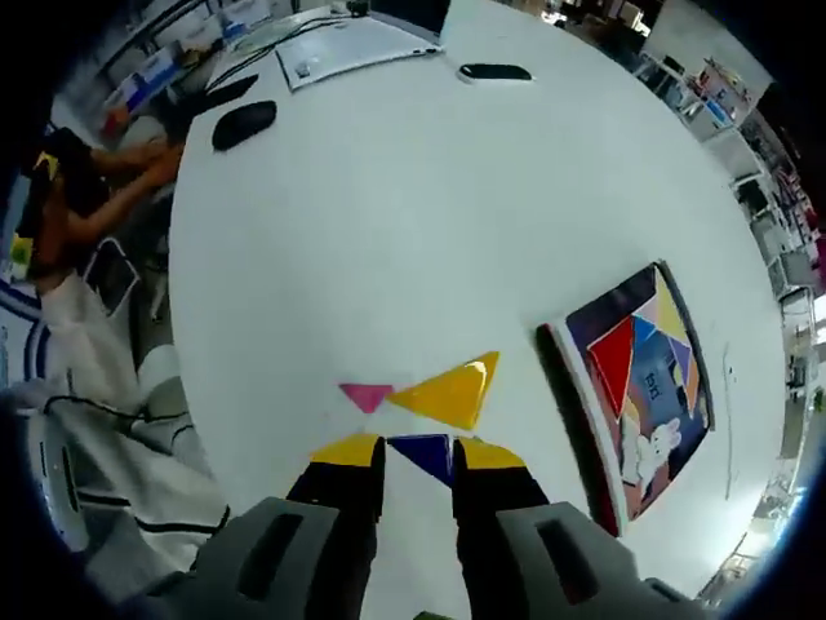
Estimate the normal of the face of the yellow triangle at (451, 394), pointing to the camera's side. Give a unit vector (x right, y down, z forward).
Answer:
(-0.01, -0.25, -0.97)
